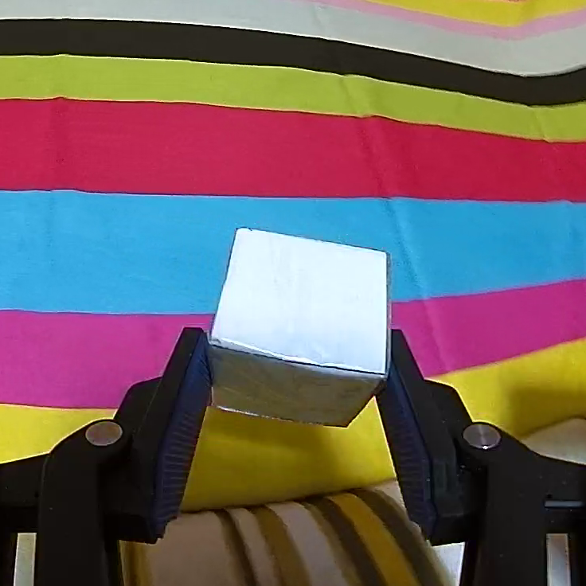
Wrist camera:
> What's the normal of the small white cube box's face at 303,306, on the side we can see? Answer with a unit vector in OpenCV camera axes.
(0.10, -0.43, -0.90)
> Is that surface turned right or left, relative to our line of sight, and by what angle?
7 deg right
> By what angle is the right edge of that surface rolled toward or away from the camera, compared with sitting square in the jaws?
4 deg away
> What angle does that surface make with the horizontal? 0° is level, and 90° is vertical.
11 deg
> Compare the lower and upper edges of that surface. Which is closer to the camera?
Lower
